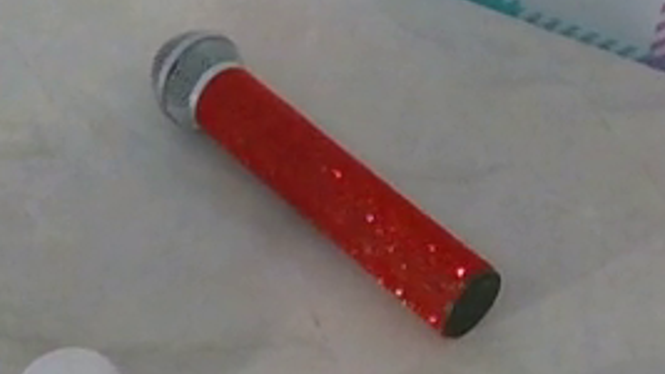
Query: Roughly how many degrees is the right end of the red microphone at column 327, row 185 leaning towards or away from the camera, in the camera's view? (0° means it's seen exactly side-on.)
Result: 34 deg towards the camera.
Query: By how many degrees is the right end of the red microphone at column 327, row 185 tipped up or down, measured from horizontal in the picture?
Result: 40 deg down.
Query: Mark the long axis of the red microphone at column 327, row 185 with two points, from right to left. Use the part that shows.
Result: column 483, row 315 and column 162, row 47
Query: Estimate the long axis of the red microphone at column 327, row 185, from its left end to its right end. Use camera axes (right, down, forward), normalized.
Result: [0.65, 0.53, -0.54]
